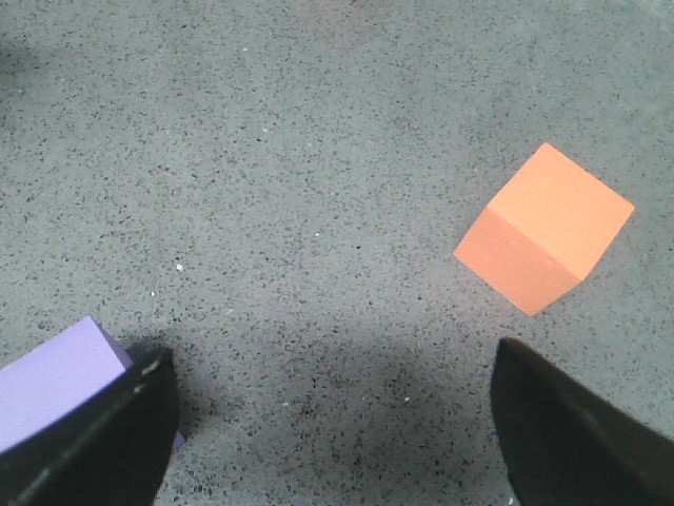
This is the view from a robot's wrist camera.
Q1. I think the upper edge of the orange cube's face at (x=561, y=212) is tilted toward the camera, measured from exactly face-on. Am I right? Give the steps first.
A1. Normal (right, down, forward): (0.11, -0.41, -0.91)
Result: no

